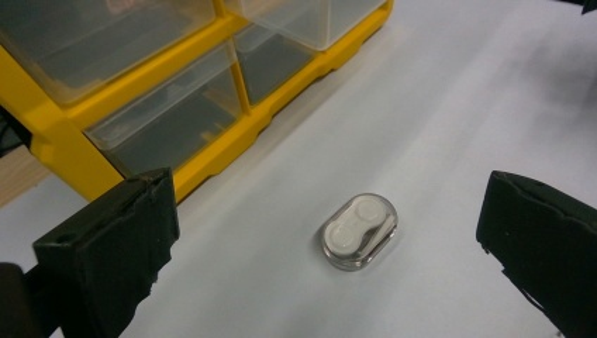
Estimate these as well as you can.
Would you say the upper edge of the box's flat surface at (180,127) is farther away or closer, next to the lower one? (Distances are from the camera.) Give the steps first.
Normal (right, down, forward): (0.77, 0.49, -0.41)
Result: closer
